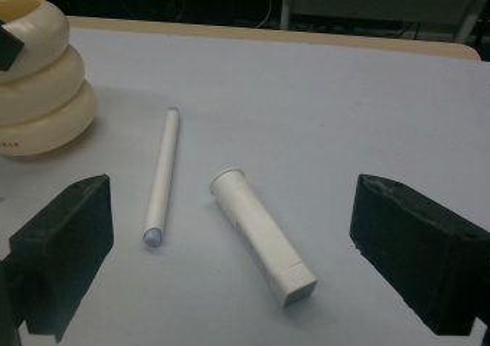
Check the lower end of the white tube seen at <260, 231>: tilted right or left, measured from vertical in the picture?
right

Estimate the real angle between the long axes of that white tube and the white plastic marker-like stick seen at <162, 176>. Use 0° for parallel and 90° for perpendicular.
25°

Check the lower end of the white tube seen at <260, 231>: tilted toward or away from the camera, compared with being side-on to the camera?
toward the camera

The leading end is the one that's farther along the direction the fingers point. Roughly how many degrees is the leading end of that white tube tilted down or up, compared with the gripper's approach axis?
26° up

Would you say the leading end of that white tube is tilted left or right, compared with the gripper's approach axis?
left

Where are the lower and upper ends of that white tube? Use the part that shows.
<304, 296> and <219, 173>

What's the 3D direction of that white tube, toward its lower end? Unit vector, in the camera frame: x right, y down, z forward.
x=0.48, y=0.63, z=-0.61

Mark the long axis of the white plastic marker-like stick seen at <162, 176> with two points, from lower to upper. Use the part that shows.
<151, 246> and <174, 107>

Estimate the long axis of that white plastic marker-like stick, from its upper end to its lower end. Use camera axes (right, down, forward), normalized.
x=0.07, y=0.70, z=-0.71

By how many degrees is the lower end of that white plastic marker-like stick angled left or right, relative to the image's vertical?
9° left

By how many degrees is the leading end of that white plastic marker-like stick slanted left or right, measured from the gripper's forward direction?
2° right

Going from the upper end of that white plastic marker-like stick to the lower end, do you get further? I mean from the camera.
no

